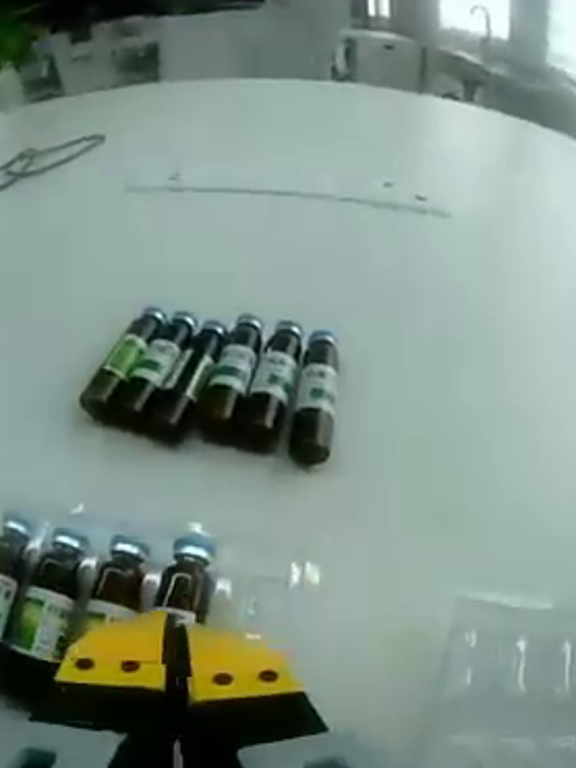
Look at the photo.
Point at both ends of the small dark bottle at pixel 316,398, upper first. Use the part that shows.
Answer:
324,330 and 306,465
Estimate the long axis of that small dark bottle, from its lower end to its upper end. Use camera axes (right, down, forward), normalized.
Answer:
[0.15, -0.77, 0.62]
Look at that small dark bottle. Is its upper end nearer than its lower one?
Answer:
no
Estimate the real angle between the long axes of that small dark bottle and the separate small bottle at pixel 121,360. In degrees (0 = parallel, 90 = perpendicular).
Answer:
8°
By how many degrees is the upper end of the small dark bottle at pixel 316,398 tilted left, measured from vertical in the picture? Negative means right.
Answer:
-8
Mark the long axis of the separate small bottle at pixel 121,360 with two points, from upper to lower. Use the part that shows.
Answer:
158,307 and 86,412
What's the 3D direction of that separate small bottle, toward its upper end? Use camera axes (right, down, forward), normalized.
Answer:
[0.29, -0.74, 0.61]
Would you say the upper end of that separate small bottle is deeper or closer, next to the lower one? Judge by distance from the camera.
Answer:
deeper
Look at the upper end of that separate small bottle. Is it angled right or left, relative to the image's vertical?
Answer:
right
